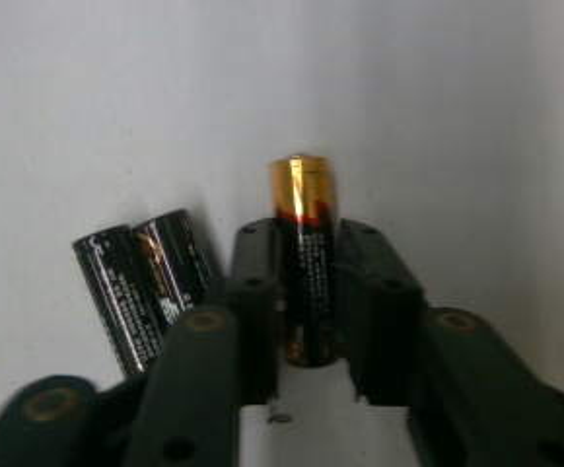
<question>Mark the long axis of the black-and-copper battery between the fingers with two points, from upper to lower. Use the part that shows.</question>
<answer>[301, 155] and [314, 366]</answer>
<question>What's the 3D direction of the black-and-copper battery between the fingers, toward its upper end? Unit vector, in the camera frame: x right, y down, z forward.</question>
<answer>x=-0.06, y=-1.00, z=-0.05</answer>
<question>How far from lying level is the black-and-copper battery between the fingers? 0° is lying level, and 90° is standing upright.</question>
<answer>0°.</answer>
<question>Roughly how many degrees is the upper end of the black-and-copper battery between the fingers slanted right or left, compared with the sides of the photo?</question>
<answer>Left by 3°.</answer>
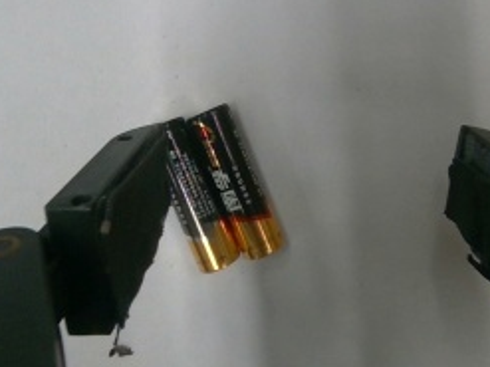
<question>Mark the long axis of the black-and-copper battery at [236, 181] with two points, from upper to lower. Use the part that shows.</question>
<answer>[207, 111] and [266, 254]</answer>
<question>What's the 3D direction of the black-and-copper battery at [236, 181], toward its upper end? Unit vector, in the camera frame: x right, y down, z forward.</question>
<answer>x=-0.38, y=-0.92, z=-0.12</answer>
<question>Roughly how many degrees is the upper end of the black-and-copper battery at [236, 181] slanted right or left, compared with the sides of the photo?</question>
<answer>Left by 22°.</answer>
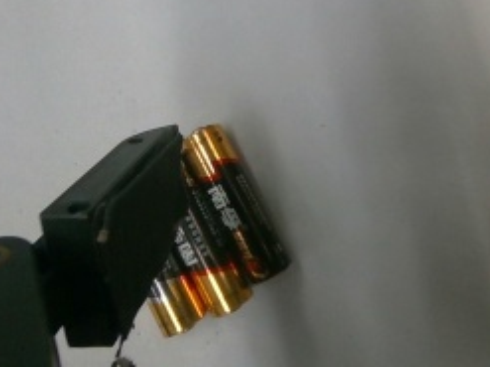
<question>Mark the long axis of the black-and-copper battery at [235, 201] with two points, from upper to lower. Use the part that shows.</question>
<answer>[197, 129] and [273, 275]</answer>
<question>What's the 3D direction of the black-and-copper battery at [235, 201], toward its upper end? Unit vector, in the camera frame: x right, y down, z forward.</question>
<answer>x=-0.47, y=-0.88, z=0.07</answer>
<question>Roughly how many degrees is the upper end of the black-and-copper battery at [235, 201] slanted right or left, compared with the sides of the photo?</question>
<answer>Left by 27°.</answer>
